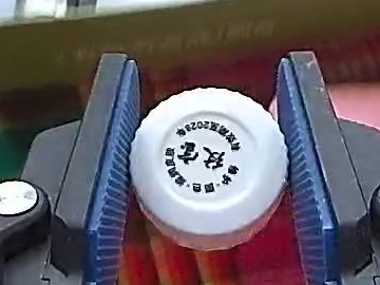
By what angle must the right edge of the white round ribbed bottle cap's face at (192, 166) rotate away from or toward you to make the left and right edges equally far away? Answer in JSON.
{"turn": "toward", "degrees": 2}

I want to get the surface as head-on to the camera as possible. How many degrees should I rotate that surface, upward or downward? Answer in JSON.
{"turn": "down", "degrees": 14}

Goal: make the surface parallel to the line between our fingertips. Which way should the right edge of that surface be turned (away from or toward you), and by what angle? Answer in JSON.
{"turn": "toward", "degrees": 3}

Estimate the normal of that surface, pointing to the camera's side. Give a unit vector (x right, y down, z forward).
x=0.04, y=-0.27, z=-0.96

